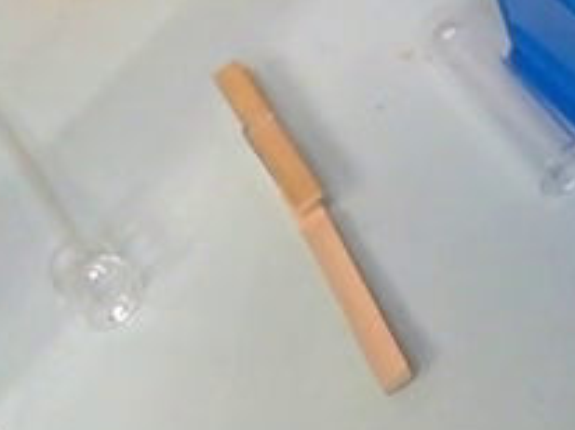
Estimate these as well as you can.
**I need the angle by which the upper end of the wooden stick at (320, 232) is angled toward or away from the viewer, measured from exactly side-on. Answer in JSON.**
{"direction": "away", "degrees": 40}

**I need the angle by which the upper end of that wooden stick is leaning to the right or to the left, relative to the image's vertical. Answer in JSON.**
{"direction": "left", "degrees": 28}

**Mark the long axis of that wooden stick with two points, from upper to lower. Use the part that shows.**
(230, 63) and (403, 386)

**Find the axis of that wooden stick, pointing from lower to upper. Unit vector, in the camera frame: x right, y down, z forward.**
x=-0.37, y=-0.67, z=0.64

